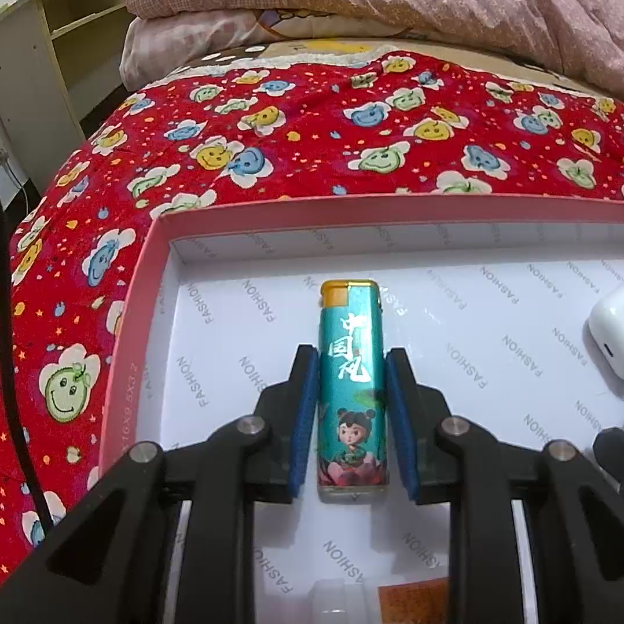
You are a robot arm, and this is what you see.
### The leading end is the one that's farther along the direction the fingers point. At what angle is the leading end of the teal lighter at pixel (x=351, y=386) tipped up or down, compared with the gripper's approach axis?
up by 41°

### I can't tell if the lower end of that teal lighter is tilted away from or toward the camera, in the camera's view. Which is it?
toward the camera

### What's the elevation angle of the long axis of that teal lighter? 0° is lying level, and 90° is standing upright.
6°

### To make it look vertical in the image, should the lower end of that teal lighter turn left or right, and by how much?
turn it right by 1°

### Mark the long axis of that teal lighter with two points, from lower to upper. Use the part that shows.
(x=348, y=492) and (x=352, y=279)

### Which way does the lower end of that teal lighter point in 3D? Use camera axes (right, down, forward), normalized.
(-0.07, 0.90, -0.44)

